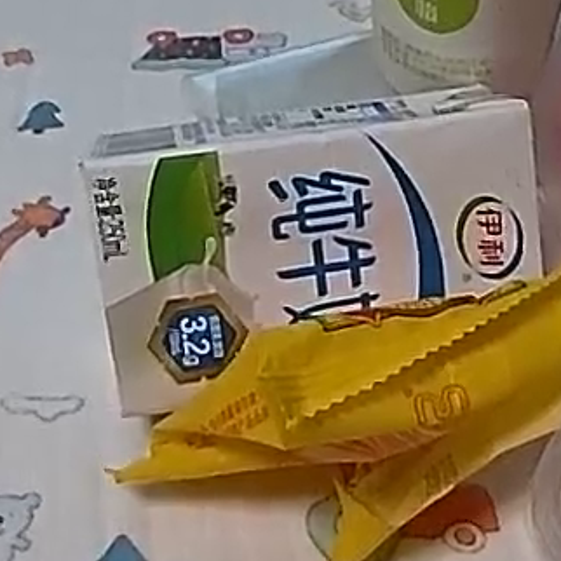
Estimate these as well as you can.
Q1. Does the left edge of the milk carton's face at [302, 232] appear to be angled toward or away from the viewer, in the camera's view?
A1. toward

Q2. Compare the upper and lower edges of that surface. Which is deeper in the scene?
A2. lower

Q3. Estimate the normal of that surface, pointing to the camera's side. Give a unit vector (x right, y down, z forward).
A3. [0.12, 0.30, -0.95]

